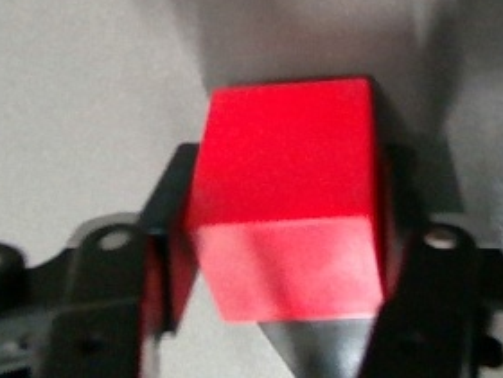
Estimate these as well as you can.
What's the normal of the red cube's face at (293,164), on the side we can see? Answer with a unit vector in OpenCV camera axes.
(-0.18, -0.49, -0.86)

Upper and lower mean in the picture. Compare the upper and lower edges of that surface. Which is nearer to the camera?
Lower

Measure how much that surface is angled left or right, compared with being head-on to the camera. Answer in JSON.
{"direction": "left", "degrees": 9}

